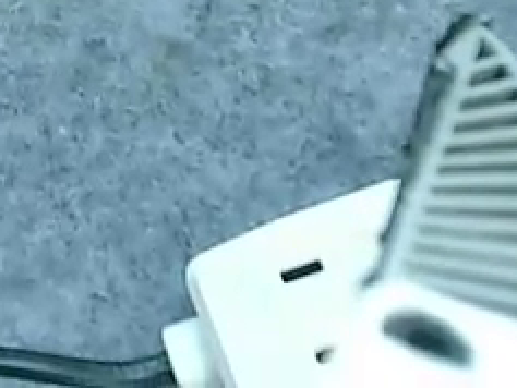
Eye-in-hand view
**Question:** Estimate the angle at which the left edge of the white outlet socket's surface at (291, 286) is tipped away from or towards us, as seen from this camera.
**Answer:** away from us by 1°

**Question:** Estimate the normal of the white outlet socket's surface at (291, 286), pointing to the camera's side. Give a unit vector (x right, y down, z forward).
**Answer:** (-0.05, -0.21, -0.98)

